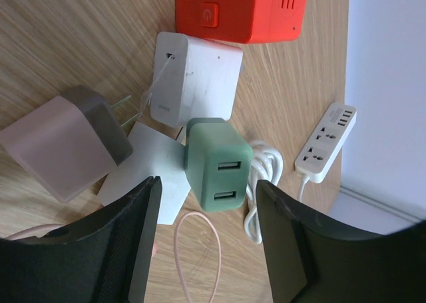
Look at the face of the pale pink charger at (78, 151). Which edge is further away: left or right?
right

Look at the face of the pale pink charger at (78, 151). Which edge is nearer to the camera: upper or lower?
upper

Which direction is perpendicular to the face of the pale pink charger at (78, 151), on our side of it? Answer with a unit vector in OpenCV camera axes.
(0.71, 0.38, -0.60)

